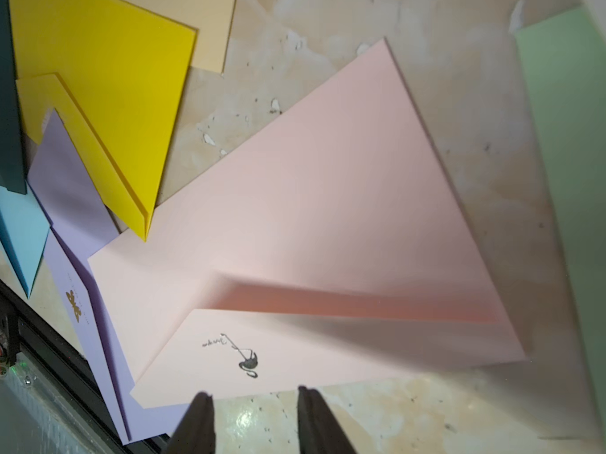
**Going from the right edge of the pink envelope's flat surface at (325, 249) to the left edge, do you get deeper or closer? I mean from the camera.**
deeper

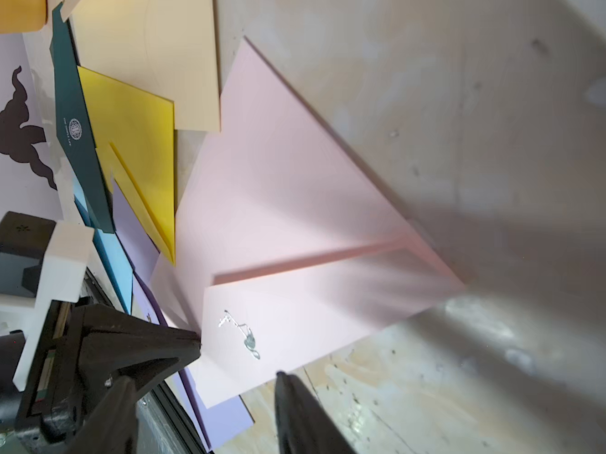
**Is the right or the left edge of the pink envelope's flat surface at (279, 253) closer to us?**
right

